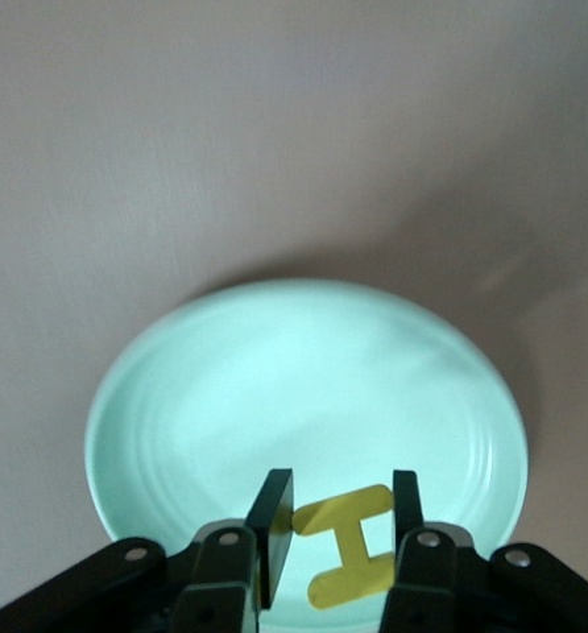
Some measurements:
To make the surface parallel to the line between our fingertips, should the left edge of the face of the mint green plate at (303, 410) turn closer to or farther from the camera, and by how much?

Turn it 1° farther from the camera

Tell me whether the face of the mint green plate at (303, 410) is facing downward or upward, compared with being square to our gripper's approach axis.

Downward

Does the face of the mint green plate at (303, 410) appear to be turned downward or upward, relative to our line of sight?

Downward

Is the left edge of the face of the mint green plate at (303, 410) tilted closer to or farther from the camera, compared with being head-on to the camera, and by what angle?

6° farther from the camera

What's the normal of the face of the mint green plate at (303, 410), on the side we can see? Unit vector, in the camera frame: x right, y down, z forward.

[-0.12, 0.39, -0.91]

